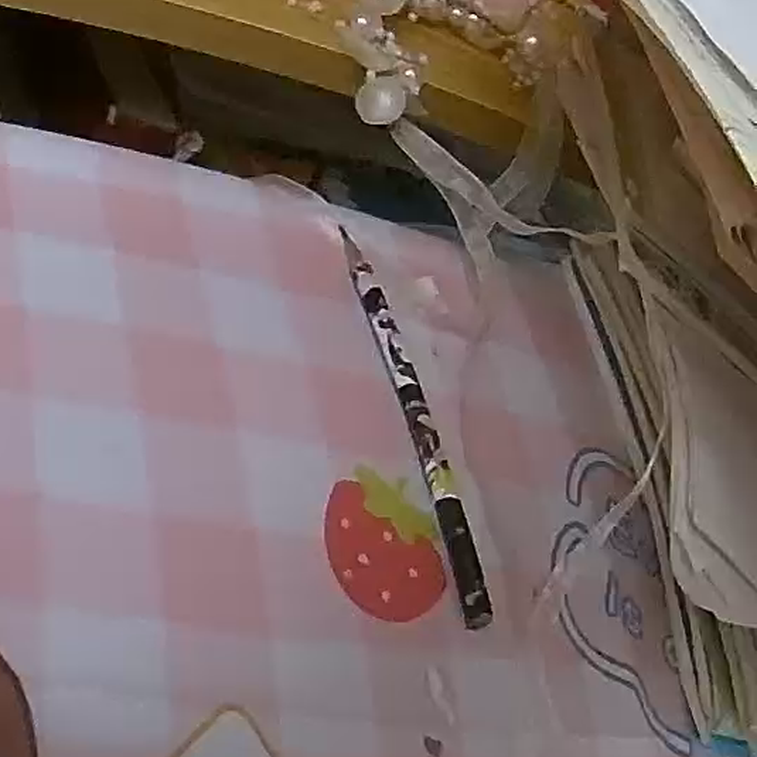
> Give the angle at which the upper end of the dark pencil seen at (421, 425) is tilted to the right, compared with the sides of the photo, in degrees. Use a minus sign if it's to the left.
-19
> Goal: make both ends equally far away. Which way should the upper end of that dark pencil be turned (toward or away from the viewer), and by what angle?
Turn it toward the viewer by 31°
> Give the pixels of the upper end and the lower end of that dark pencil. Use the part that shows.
(342, 229) and (480, 628)
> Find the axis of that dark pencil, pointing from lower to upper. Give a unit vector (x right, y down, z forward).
(-0.31, -0.78, 0.54)
